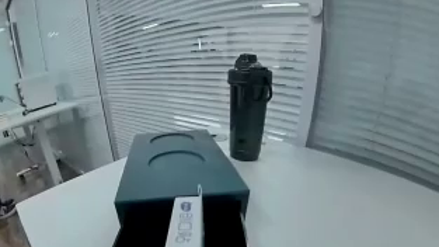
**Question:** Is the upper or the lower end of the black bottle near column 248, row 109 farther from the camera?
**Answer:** the lower end

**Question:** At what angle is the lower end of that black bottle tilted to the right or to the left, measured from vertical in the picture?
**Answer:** to the left by 5°

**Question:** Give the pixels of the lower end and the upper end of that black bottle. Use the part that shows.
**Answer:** column 243, row 161 and column 251, row 54

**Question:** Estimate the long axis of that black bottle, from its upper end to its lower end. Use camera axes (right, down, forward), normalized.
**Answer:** x=-0.03, y=0.95, z=0.32

